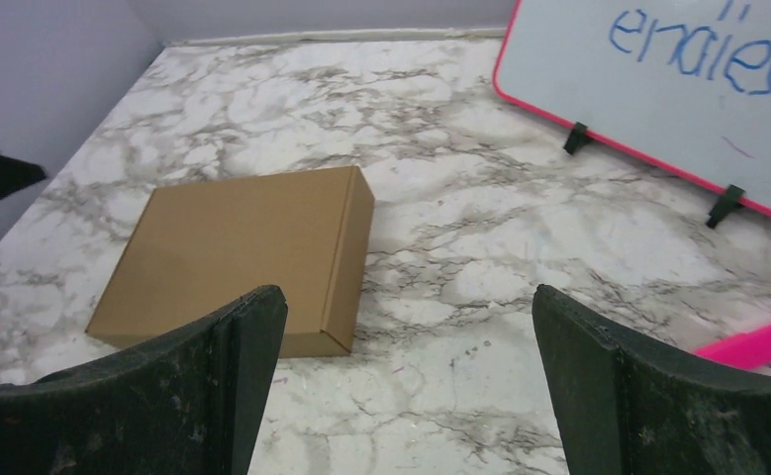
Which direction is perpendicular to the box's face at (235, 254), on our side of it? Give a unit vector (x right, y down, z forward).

x=-0.30, y=-0.50, z=-0.81

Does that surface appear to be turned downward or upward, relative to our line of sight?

up

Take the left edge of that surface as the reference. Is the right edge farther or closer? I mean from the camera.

closer

